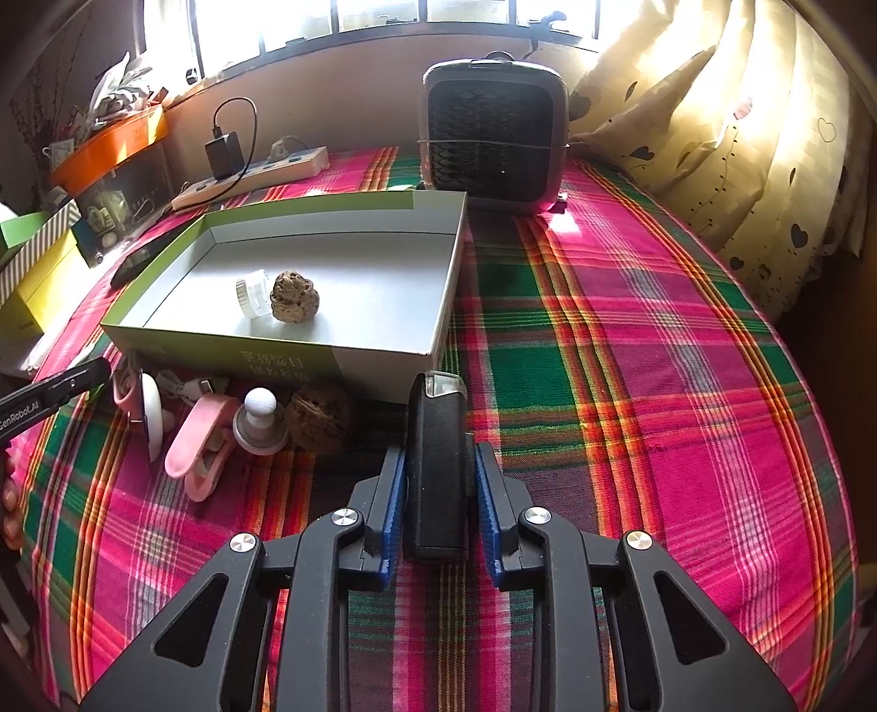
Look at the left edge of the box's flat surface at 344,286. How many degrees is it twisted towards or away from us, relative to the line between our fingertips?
Away by 2°

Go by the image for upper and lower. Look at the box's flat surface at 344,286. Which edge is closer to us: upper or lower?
Lower

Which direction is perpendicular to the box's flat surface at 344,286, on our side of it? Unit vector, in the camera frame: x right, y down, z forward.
[-0.03, -0.64, -0.77]

